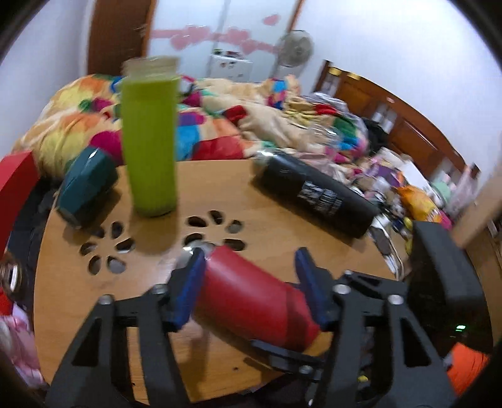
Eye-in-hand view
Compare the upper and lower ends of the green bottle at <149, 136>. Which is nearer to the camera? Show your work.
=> Ends: upper <150, 56>; lower <159, 215>
Axis, lower to upper (right, down, forward): [0.21, -0.71, -0.68]
Result: upper
